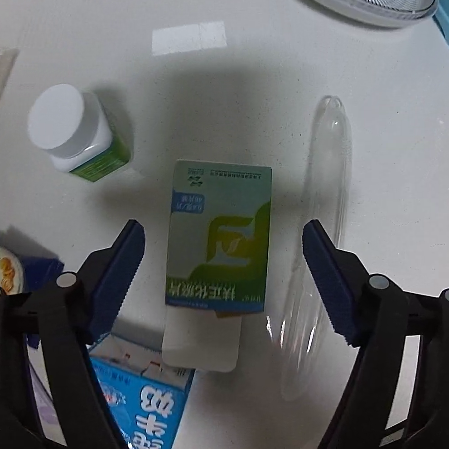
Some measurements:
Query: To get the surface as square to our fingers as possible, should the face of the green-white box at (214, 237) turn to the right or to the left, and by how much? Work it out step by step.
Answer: Normal (right, down, forward): [0.02, 0.01, -1.00]
Fingers: [0.00, -0.49, 0.87]
Result: Turn it 1° left.
